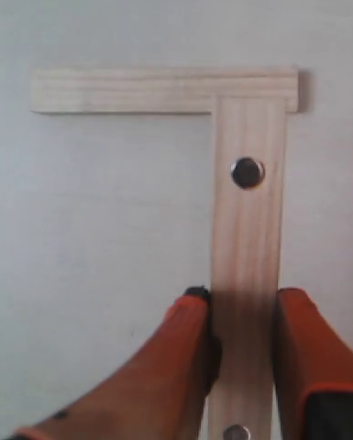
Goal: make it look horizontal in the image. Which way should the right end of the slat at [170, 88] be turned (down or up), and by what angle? turn it 3° down
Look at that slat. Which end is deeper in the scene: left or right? the left end
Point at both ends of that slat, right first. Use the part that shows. [297, 81] and [30, 96]
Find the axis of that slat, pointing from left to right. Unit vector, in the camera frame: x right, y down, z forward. [0.98, -0.04, -0.19]
